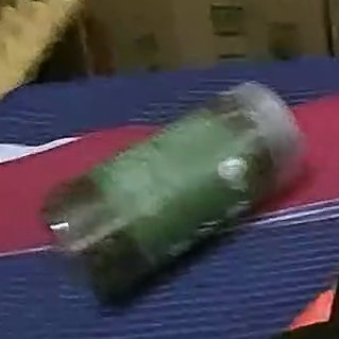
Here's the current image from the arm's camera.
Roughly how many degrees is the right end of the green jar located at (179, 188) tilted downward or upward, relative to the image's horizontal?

35° up

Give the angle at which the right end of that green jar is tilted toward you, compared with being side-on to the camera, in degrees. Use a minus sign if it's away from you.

-19

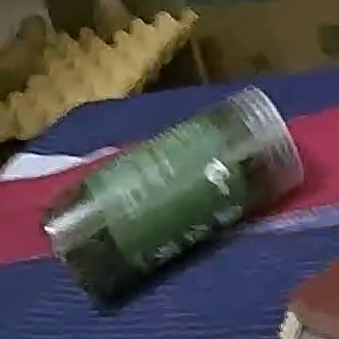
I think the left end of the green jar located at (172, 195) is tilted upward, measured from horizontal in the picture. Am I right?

No

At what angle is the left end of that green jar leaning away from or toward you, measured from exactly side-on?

5° toward

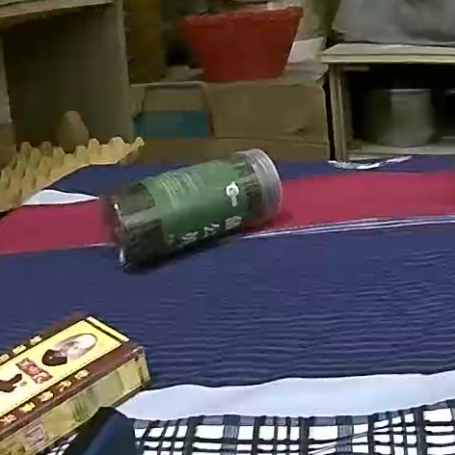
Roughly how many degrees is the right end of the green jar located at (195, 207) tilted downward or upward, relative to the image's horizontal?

19° up

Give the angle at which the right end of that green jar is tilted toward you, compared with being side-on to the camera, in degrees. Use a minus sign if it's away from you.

-23

